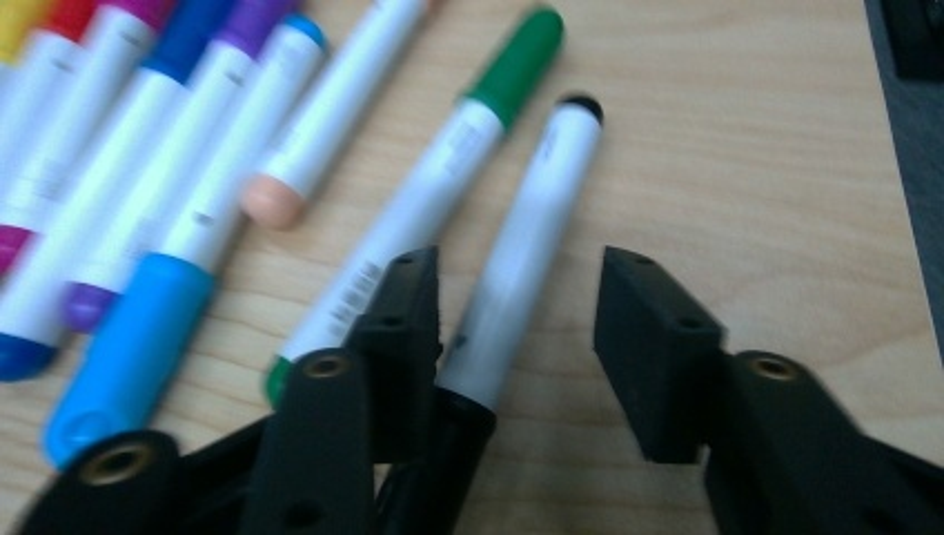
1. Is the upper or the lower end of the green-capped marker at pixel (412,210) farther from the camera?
The upper end.
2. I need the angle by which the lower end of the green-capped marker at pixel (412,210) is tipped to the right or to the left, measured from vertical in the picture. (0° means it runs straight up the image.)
To the left by 37°.
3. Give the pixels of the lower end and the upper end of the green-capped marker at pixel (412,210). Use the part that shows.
(268,401) and (560,16)
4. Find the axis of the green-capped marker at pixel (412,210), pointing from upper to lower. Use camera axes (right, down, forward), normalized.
(-0.53, 0.79, -0.33)
